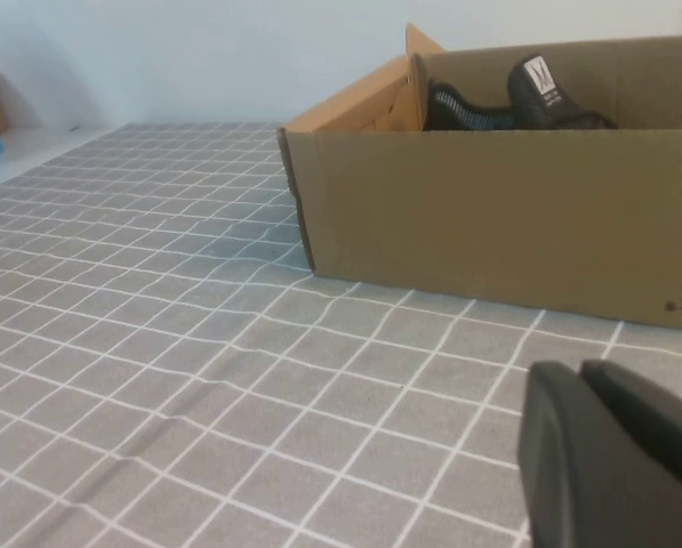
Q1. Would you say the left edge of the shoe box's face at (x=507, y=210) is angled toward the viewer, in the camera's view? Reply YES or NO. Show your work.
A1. Normal (right, down, forward): [-0.51, 0.53, -0.67]
Result: NO

